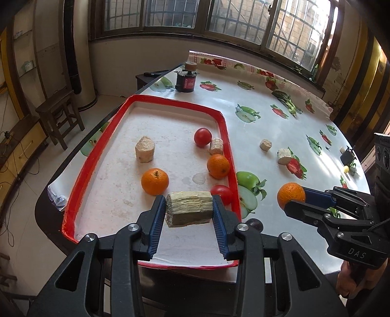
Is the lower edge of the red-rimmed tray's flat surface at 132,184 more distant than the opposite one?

No

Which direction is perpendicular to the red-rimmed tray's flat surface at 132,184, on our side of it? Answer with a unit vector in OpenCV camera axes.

[0.24, -0.63, -0.74]

